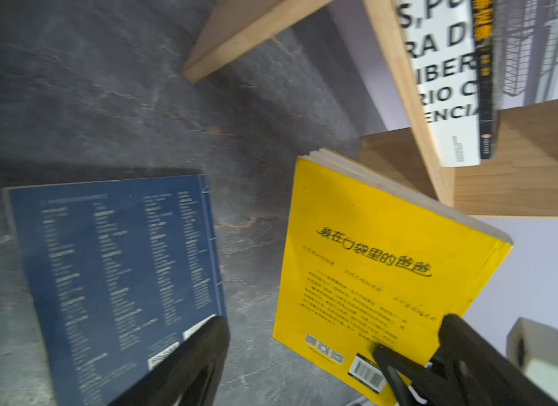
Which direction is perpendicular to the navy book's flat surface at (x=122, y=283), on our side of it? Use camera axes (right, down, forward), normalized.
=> [0.72, 0.00, -0.70]
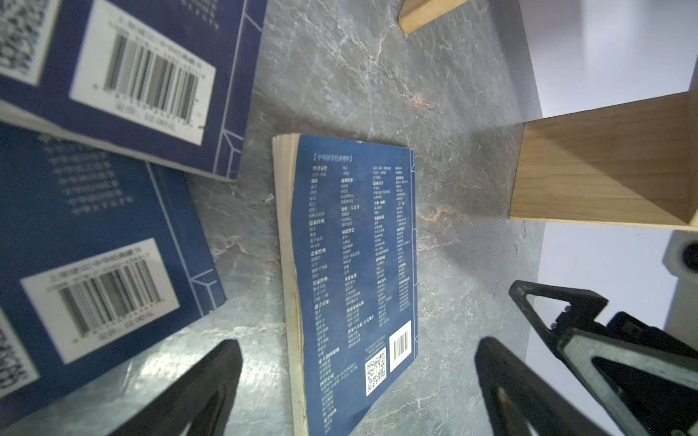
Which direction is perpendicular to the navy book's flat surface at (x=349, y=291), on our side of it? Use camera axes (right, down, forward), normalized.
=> [0.70, 0.05, -0.71]
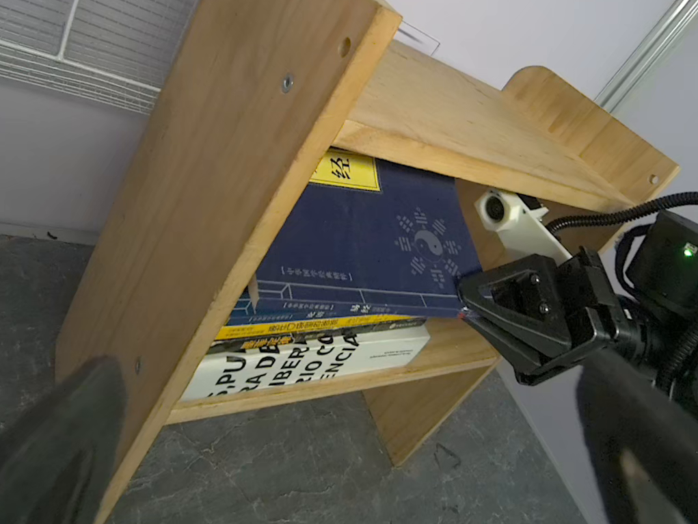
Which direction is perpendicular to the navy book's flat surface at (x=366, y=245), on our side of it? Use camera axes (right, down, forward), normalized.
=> [0.49, -0.43, -0.76]
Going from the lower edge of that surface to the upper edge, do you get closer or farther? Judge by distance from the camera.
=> farther
